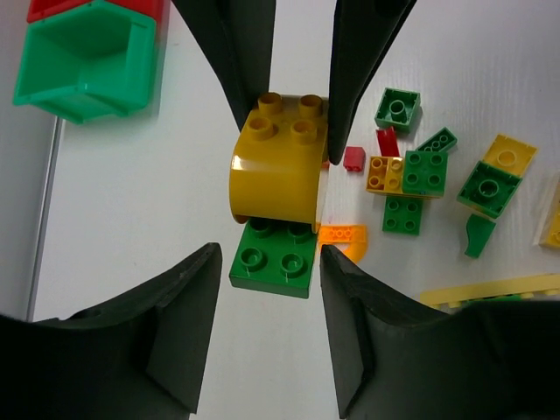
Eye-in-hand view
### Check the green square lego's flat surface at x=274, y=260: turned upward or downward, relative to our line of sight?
Up

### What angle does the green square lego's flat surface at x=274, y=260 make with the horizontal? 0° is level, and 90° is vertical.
23 degrees

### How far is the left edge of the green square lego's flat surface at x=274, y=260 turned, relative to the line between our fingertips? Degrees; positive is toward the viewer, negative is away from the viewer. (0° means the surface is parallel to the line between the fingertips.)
-5

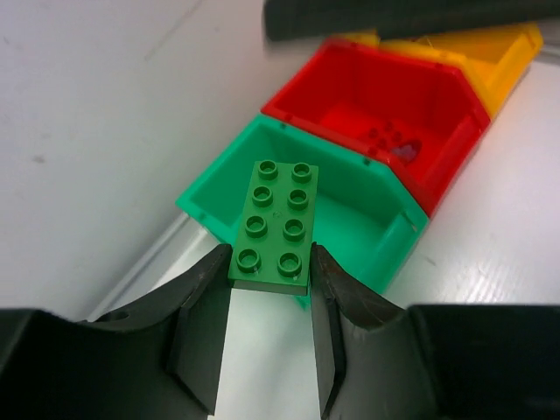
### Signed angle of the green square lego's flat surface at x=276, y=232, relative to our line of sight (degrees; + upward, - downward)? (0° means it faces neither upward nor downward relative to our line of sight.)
32

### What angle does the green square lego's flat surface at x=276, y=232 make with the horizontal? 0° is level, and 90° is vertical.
15 degrees

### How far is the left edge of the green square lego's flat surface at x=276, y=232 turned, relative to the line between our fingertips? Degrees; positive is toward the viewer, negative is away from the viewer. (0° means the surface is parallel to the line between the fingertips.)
1

